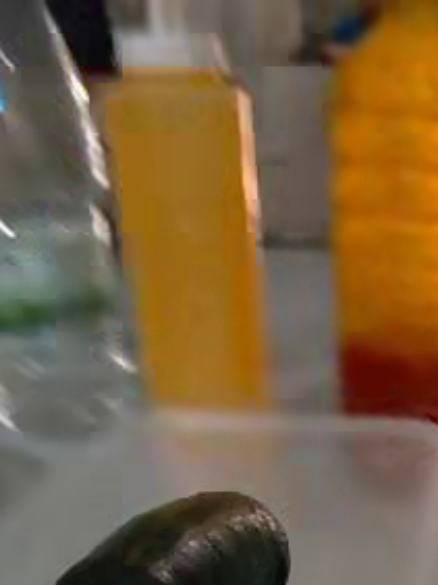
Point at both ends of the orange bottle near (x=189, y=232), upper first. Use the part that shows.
(x=178, y=32) and (x=199, y=410)
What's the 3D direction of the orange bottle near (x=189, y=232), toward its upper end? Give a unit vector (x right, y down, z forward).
[-0.01, -0.94, -0.33]
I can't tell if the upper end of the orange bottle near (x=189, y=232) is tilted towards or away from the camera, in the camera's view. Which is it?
towards
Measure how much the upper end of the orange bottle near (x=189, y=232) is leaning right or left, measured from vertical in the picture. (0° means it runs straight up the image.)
3 degrees left
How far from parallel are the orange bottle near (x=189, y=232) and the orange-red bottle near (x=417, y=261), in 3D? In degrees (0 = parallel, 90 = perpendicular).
7 degrees
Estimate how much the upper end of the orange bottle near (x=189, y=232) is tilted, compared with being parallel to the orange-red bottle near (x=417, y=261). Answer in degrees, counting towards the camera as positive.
3
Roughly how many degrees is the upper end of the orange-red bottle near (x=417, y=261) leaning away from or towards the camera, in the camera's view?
16 degrees towards
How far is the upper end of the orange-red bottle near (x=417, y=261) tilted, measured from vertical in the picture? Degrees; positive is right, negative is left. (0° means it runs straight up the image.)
-2
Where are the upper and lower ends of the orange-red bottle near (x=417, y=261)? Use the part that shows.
(x=407, y=0) and (x=426, y=487)
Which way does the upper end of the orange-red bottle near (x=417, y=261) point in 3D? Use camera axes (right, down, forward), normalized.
[-0.12, -0.95, -0.28]
